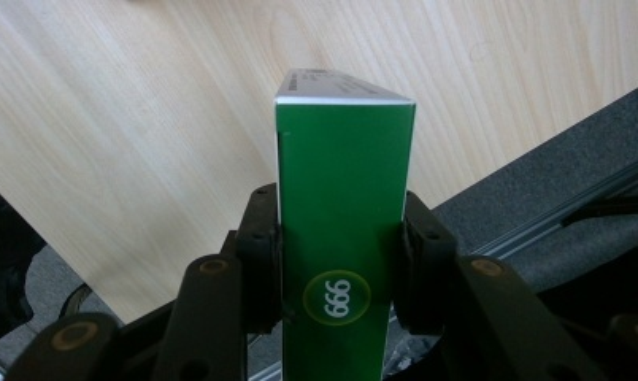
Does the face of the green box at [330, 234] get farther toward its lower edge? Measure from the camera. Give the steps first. Normal (right, down, forward): (0.08, 0.34, -0.94)
Result: Yes.
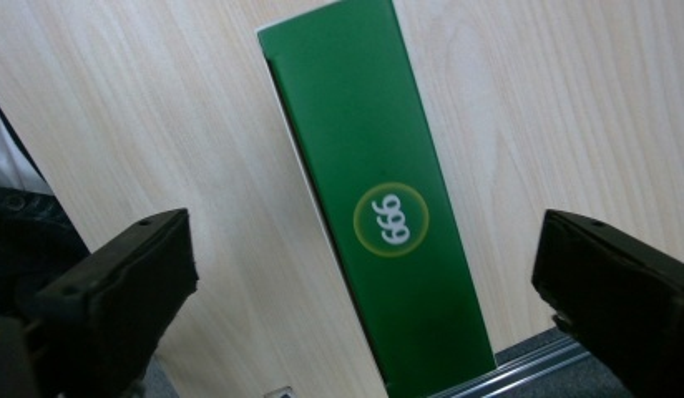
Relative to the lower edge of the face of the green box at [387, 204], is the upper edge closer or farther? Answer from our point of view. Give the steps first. Normal (right, down, forward): (0.07, 0.18, -0.98)
Result: Closer.
